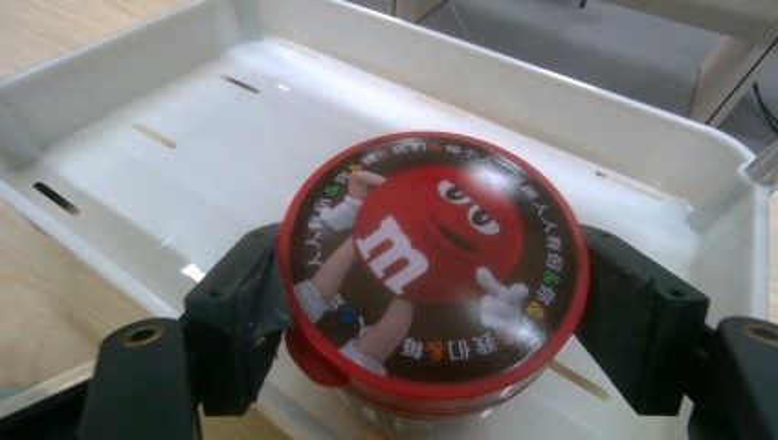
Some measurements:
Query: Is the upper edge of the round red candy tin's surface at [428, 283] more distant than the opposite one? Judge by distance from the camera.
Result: Yes.
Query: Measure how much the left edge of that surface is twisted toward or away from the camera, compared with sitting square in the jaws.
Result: Away by 1°.
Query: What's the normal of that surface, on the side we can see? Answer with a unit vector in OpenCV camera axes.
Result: [0.00, -0.54, -0.84]
